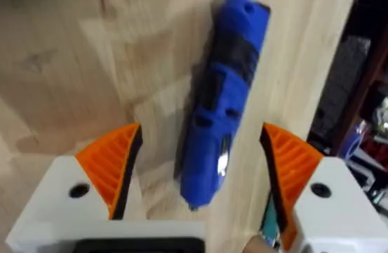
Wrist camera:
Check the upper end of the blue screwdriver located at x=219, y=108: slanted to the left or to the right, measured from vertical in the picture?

To the right.

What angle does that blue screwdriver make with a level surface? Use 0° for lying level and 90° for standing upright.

7°.

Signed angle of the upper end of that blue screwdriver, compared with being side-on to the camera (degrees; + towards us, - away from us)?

13

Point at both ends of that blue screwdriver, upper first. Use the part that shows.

x=251, y=0 and x=189, y=209

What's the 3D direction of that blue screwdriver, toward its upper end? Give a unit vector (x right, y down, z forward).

x=0.25, y=-0.92, z=-0.28

